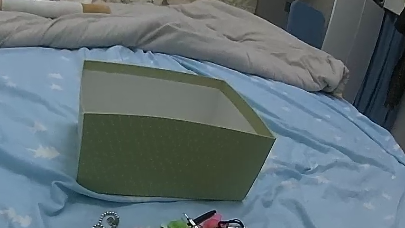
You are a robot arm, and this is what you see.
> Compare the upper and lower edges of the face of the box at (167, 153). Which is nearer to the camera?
upper
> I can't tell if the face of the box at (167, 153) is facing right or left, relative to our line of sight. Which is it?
right
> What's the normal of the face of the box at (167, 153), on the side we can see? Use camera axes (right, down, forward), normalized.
[0.34, 0.44, -0.83]
